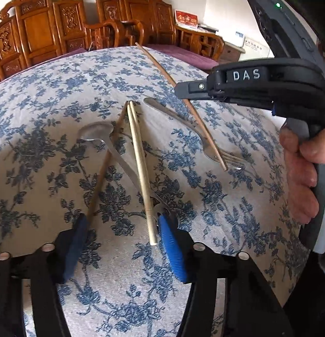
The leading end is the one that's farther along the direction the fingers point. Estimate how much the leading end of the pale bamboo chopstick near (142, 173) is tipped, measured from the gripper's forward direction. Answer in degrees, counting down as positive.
-43
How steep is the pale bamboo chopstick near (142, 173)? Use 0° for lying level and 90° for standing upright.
1 deg.
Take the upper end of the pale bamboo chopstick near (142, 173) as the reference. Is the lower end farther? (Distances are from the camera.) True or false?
False.
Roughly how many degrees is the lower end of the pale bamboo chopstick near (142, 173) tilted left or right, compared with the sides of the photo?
Right by 10 deg.
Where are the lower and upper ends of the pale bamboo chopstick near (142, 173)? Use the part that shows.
(153, 245) and (129, 101)
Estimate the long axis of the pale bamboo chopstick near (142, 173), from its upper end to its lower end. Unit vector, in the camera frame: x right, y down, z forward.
[0.21, 0.82, -0.53]
